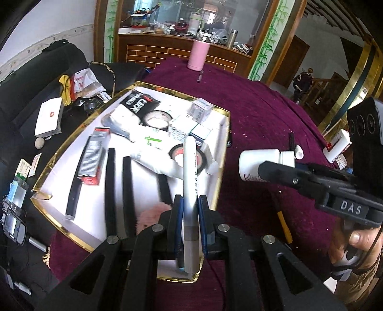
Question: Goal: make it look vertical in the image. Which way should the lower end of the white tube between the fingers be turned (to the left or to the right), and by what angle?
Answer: Turn it left by 1 degree

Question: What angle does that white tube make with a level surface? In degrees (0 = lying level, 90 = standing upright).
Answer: 13 degrees

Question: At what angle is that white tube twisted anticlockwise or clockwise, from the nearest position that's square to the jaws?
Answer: Anticlockwise by 1 degree

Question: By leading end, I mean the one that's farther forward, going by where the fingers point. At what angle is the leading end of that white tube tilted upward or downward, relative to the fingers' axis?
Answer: Up by 51 degrees

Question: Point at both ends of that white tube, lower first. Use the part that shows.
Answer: (191, 273) and (189, 135)

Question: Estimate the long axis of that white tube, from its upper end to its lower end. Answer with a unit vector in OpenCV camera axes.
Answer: (0.02, 0.90, -0.43)

